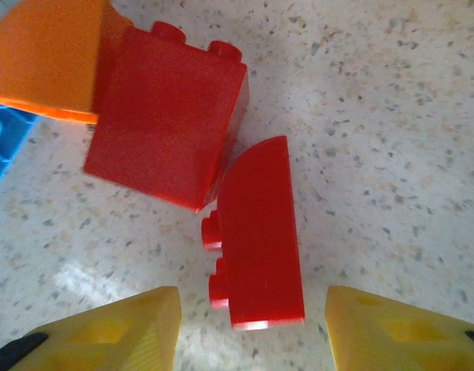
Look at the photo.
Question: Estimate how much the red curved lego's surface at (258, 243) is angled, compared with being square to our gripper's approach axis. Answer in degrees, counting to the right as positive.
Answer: -4

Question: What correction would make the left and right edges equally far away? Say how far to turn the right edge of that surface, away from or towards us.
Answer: Turn it away from us by 3°.

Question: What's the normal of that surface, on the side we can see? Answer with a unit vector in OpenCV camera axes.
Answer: x=-0.12, y=0.04, z=-0.99

